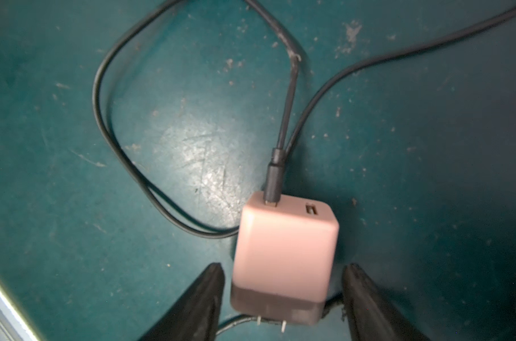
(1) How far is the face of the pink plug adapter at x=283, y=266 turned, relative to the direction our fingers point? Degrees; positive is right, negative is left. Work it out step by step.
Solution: Normal (right, down, forward): x=-0.15, y=0.12, z=-0.98
Fingers: x=0.10, y=-0.46, z=0.88
Result: -3
